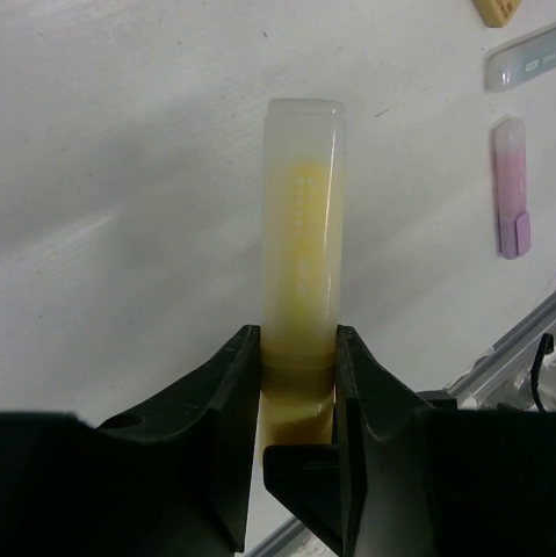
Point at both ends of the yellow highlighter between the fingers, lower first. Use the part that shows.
<292, 446> and <309, 99>
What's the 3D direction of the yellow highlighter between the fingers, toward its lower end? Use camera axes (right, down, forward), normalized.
(-0.03, 0.97, 0.23)
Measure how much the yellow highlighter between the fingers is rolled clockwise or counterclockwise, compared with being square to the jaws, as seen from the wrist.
clockwise by 4°
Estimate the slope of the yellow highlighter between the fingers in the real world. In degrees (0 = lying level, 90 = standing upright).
11°
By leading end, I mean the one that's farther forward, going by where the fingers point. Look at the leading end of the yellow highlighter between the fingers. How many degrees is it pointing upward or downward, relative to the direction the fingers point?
upward by 53°
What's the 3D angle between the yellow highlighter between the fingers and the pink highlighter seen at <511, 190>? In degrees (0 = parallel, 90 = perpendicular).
32°
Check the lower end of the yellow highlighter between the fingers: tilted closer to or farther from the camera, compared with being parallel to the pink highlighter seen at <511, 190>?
closer to the camera
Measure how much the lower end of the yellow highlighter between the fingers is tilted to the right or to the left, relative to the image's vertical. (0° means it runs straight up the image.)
to the left by 3°
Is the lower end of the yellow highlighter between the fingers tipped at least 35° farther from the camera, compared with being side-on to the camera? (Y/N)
N
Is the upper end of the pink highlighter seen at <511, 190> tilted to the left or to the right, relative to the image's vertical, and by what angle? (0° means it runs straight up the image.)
to the left by 5°
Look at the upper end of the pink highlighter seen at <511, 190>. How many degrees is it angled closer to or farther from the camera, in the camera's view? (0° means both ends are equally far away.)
closer to the camera by 31°
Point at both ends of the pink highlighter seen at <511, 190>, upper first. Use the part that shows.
<505, 119> and <517, 259>
